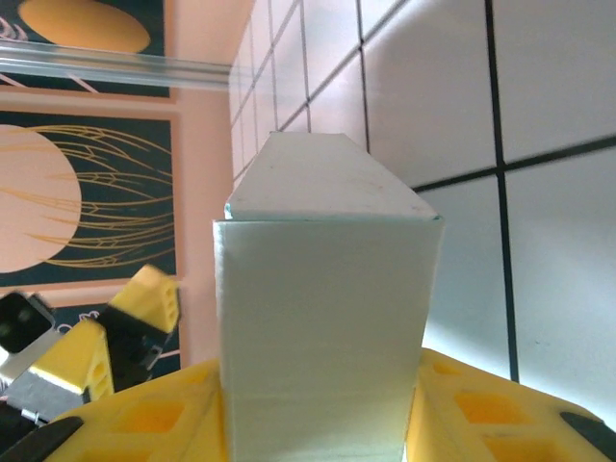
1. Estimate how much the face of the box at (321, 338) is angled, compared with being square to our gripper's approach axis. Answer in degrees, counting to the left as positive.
-4
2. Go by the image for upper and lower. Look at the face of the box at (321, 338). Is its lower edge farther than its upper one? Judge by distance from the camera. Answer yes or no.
yes
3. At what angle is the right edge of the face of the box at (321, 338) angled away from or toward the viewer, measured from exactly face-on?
7° away
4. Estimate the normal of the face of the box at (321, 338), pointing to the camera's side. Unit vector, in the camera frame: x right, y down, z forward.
(0.06, 0.35, -0.93)
